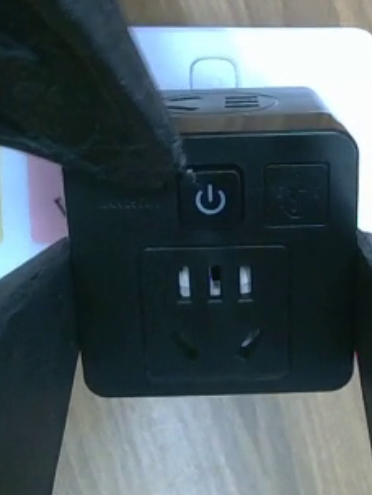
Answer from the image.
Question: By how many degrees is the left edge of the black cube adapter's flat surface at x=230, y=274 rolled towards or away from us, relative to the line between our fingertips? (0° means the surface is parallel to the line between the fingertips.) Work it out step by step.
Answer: Normal (right, down, forward): [-0.06, 0.36, -0.93]
Line between the fingertips: [1.00, -0.01, -0.09]
Result: Towards by 2 degrees

